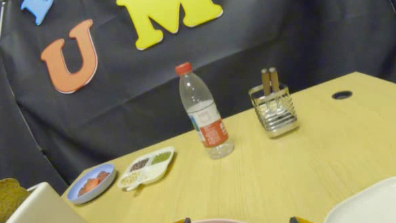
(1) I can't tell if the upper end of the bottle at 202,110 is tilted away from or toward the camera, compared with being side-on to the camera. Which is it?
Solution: toward
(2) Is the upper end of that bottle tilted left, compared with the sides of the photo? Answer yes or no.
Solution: yes
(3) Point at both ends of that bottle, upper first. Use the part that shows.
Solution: 181,64 and 223,156
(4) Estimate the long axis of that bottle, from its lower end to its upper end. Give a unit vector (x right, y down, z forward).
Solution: (-0.37, -0.92, -0.15)
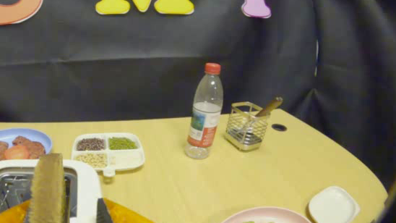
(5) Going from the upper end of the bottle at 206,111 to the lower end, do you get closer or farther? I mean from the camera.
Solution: farther
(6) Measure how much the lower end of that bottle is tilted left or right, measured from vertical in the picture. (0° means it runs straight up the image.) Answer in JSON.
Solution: {"direction": "left", "degrees": 9}
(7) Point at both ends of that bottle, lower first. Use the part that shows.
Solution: 196,159 and 211,63
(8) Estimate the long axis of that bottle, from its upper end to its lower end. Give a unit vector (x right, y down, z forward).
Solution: (-0.13, 0.96, 0.23)
